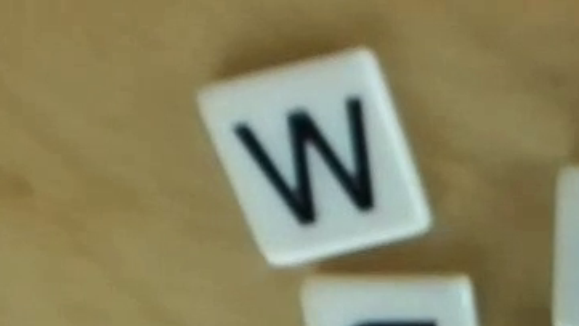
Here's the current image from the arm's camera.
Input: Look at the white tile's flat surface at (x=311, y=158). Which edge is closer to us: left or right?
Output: Right
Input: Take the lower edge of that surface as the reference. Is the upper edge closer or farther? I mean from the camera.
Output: Closer
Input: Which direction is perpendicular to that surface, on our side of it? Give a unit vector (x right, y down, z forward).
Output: (-0.28, 0.18, -0.94)
